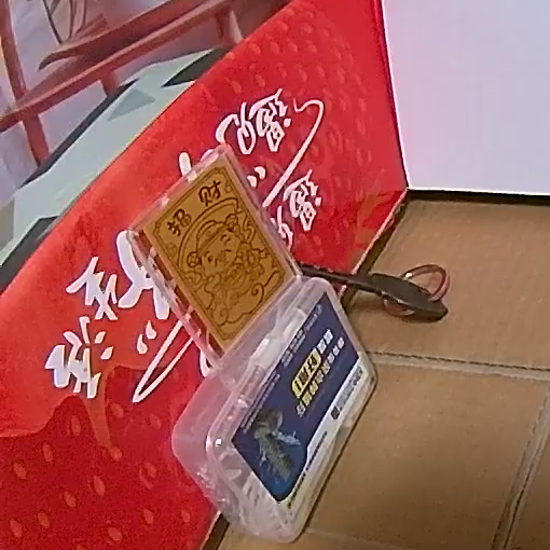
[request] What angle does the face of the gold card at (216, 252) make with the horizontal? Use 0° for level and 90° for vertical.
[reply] 80 degrees
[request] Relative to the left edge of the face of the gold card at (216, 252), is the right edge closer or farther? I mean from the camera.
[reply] Farther
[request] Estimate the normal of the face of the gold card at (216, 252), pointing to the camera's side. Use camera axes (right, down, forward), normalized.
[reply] (0.58, 0.04, -0.81)
